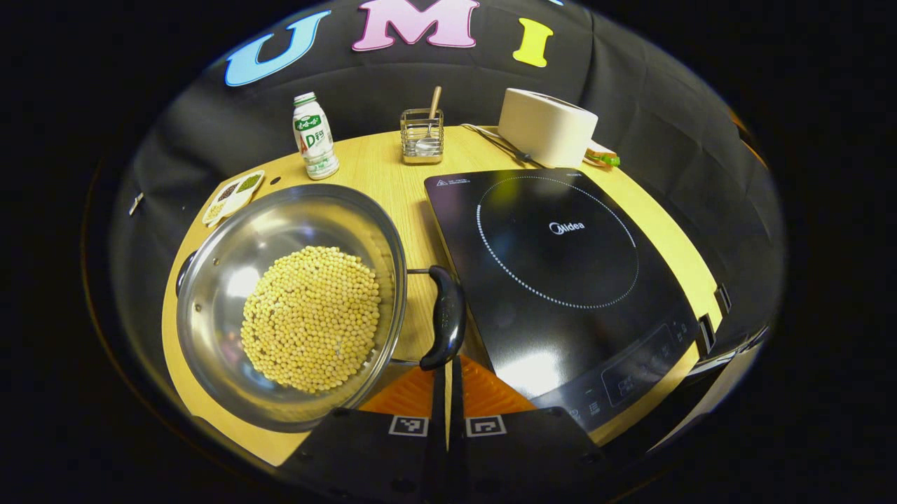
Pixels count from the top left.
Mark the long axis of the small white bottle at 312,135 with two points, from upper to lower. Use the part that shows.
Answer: 303,94 and 326,176
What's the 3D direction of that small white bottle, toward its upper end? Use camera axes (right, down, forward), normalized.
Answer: [0.00, -0.64, -0.77]
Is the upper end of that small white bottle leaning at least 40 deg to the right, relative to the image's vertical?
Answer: no
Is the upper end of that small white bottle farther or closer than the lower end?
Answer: closer
